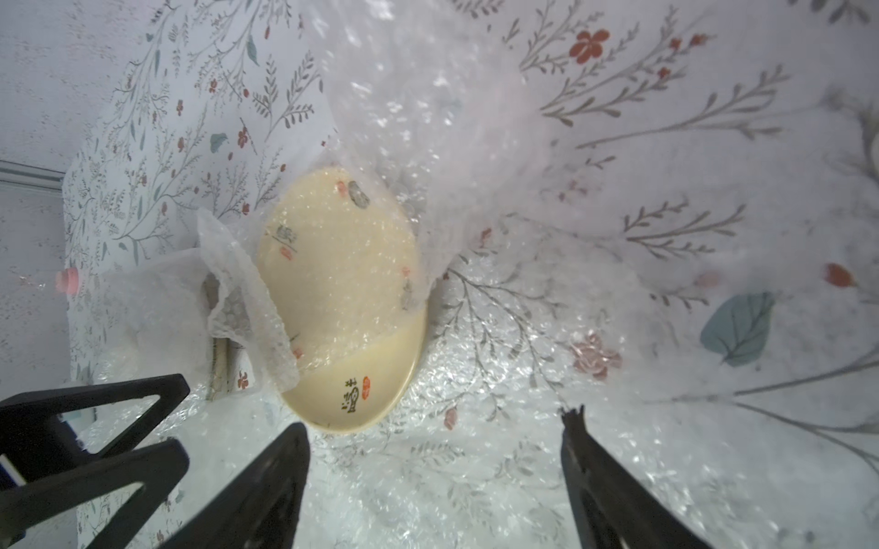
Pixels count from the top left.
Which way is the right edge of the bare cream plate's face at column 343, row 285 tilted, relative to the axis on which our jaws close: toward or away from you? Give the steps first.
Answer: Normal (right, down, forward): (-0.47, 0.00, -0.88)
Line between the fingertips: (1.00, 0.01, 0.01)
Result: toward me
